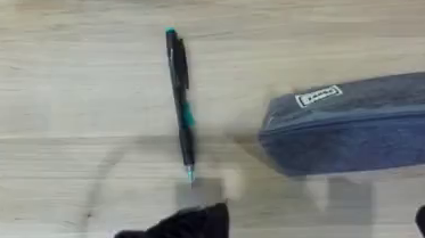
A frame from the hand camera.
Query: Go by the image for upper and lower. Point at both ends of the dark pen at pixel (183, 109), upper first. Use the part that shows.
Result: (173, 28) and (191, 183)
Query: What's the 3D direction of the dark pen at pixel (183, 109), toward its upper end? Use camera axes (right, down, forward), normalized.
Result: (-0.11, -0.99, 0.11)
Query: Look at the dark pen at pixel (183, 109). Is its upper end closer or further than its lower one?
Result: further
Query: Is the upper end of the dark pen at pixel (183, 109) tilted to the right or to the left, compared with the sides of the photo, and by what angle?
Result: 6° to the left
